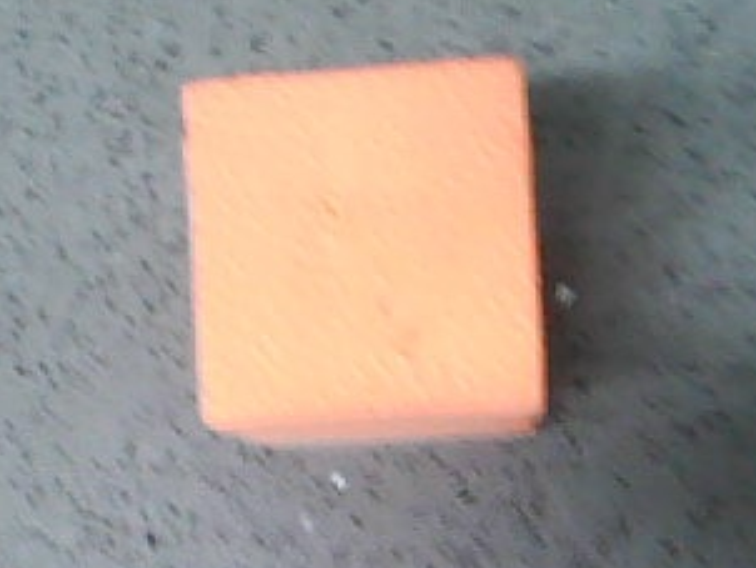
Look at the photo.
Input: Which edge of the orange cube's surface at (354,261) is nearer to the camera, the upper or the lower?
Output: The lower edge.
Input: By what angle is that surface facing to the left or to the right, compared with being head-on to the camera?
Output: 7° to the left.
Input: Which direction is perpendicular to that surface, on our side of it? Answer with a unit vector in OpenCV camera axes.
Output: x=-0.09, y=-0.20, z=-0.98
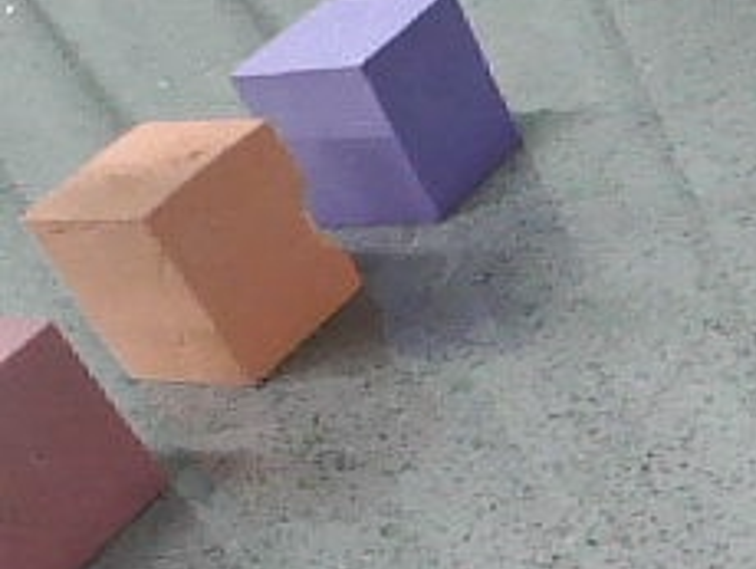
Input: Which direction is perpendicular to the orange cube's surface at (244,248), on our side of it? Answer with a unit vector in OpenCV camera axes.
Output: x=0.66, y=0.01, z=-0.75
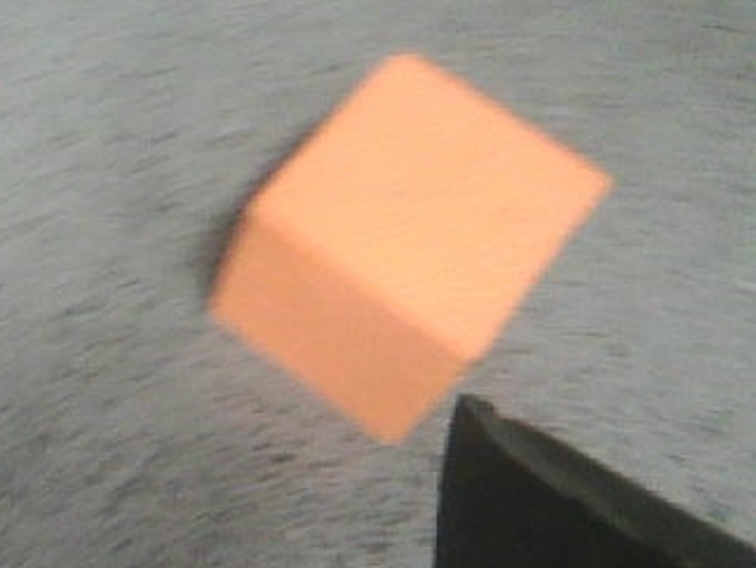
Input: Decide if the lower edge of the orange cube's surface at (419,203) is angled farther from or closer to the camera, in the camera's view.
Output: Closer to the camera.
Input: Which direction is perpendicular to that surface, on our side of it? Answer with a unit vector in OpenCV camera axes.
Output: x=0.25, y=-0.43, z=-0.87
